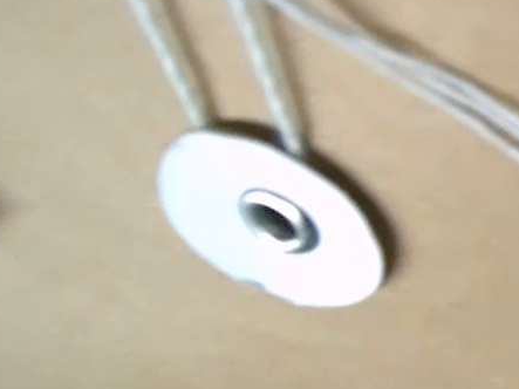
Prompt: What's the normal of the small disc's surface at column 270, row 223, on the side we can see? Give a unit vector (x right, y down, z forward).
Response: [-0.50, 0.73, -0.47]

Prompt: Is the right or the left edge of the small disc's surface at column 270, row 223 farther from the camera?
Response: left

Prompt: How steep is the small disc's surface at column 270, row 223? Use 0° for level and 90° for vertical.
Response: 56°

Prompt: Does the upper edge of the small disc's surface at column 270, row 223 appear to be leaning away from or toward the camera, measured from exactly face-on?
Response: toward

